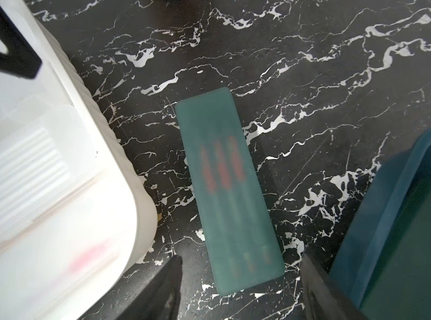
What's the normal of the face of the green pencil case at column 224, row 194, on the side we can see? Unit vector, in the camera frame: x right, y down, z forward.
(-0.17, -0.22, -0.96)
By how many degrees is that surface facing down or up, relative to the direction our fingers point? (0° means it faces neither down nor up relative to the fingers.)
39° up
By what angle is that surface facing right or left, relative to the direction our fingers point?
2° left
